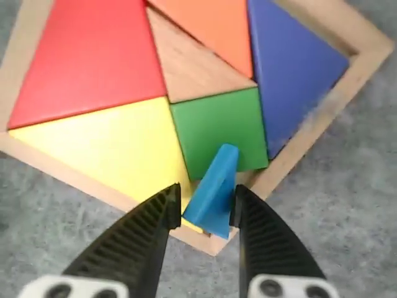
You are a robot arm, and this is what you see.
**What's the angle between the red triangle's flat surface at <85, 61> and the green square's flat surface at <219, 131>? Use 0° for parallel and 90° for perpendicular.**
1 degree

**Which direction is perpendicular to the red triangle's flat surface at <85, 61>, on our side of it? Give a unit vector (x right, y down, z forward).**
x=-0.05, y=0.33, z=-0.94

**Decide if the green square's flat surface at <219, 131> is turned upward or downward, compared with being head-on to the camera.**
Downward

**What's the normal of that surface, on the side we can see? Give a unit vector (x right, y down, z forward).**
x=-0.04, y=0.35, z=-0.94

